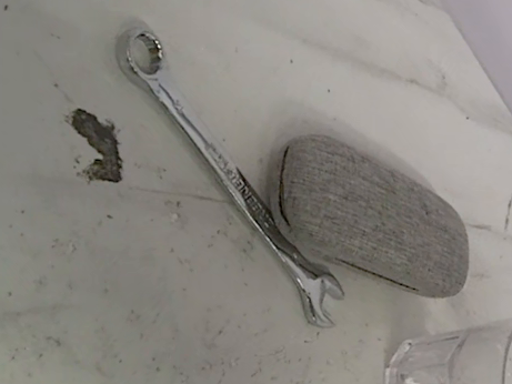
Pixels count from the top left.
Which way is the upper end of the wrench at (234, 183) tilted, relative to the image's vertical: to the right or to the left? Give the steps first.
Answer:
Ends: upper (118, 34); lower (338, 318)
Result: left
